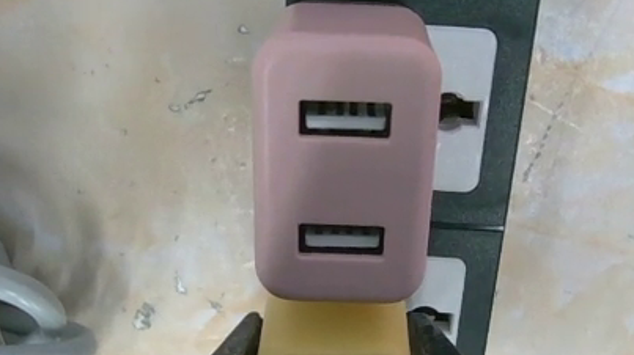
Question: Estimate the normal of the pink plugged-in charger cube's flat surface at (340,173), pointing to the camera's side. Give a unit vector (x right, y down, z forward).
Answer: (-0.04, 0.31, -0.95)

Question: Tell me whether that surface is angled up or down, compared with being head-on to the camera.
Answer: down

